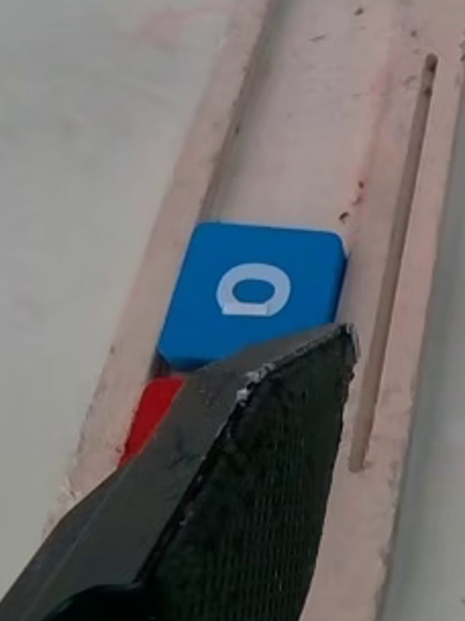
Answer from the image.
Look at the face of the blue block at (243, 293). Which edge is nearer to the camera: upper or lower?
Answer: the lower edge
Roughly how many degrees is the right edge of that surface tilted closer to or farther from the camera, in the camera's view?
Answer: closer to the camera by 14 deg
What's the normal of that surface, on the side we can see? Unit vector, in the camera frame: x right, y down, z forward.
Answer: x=-0.24, y=-0.43, z=-0.87
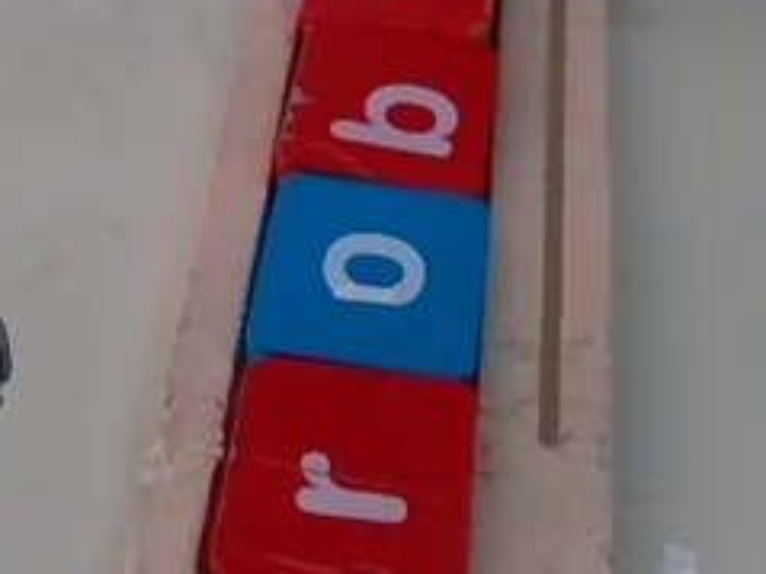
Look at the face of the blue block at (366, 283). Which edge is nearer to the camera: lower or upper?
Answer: the lower edge
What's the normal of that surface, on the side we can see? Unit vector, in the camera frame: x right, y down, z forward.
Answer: x=0.08, y=-0.55, z=-0.83
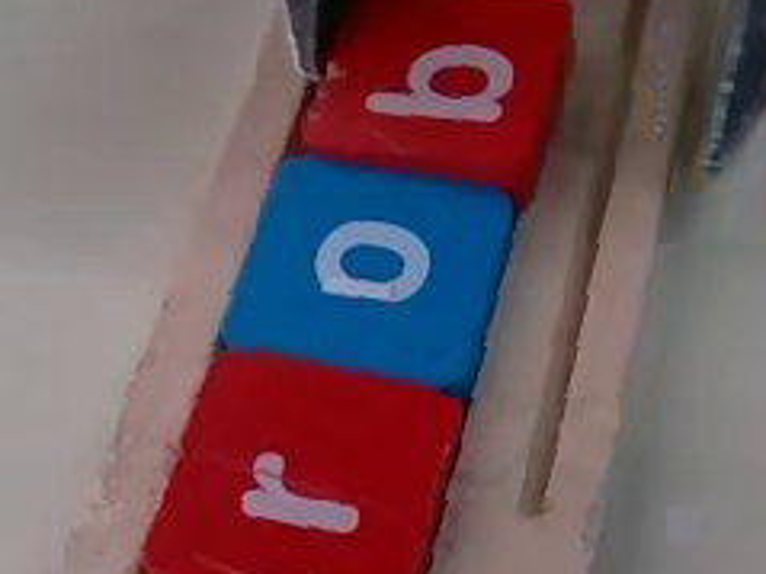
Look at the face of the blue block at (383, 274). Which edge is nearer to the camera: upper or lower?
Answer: the lower edge
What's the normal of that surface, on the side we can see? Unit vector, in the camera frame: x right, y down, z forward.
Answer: x=-0.06, y=-0.60, z=-0.80
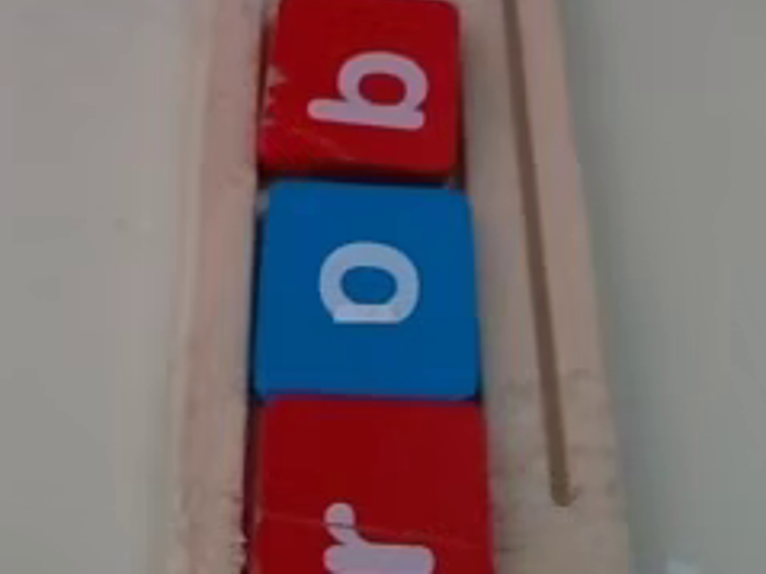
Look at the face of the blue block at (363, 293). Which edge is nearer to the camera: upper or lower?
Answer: the lower edge
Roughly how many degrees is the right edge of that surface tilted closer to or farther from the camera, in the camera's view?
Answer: farther from the camera by 5 deg
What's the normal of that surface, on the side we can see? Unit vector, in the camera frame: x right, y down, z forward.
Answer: x=0.10, y=-0.35, z=-0.93
